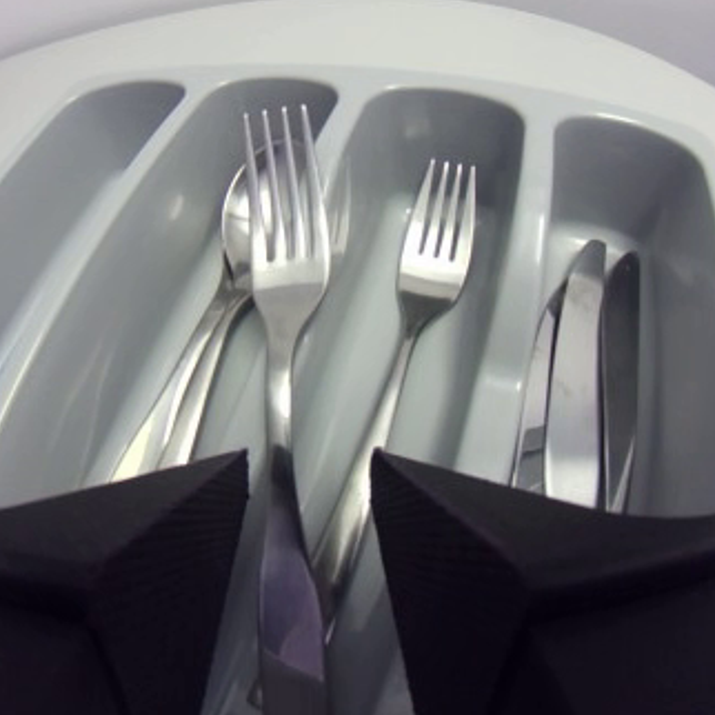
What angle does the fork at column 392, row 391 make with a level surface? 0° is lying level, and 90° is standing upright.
3 degrees
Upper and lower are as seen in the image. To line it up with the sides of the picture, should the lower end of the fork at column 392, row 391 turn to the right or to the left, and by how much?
turn it right by 18 degrees
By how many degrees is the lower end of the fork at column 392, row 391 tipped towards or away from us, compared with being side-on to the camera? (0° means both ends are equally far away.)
towards by 27 degrees
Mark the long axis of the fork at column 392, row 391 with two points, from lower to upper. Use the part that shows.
column 312, row 615 and column 458, row 161
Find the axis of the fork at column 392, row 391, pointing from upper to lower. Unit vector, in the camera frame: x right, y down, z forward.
[-0.31, 0.86, -0.40]
